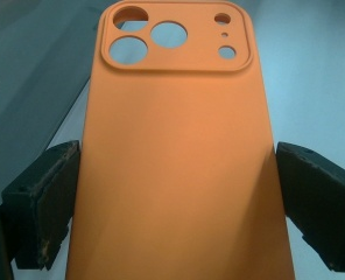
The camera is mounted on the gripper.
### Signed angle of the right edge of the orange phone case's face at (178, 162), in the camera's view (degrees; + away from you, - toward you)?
6

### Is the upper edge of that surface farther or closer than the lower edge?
farther

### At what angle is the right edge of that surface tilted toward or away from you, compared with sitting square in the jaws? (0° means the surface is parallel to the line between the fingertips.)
away by 1 deg

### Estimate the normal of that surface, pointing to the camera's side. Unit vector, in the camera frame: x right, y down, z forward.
x=0.08, y=-0.36, z=-0.93

